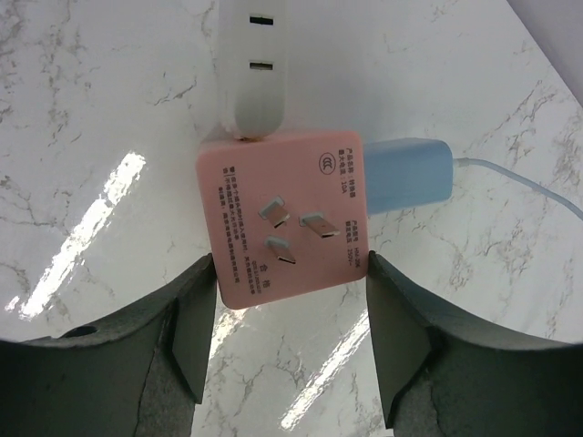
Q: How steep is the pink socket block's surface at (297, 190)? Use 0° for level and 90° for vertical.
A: 2 degrees
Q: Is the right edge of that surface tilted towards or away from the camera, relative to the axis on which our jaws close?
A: away
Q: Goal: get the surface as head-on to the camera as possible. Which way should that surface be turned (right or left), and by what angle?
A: turn it left by 14 degrees
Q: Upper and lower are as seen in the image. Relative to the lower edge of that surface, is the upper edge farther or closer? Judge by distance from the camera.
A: closer
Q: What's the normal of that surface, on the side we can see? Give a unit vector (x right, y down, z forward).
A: x=0.22, y=0.26, z=-0.94
